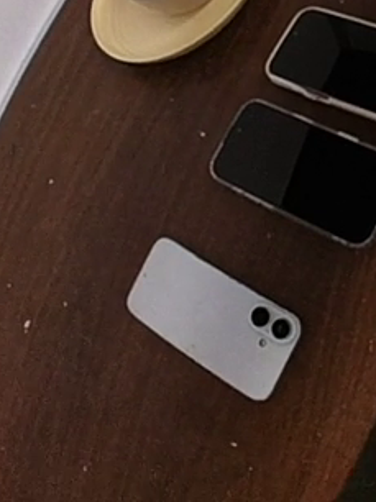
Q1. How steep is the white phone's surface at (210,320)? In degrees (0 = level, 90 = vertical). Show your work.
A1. Normal (right, down, forward): (-0.53, -0.20, -0.83)
Up: (-0.52, -0.21, -0.83)
Result: 1°

